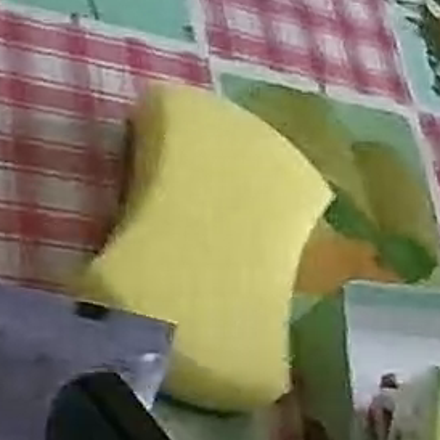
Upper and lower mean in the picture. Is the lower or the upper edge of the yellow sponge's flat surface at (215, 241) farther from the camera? Upper
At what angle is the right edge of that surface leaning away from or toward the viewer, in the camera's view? Away by 38°
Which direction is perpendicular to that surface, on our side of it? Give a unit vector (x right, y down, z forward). [0.56, -0.42, -0.71]
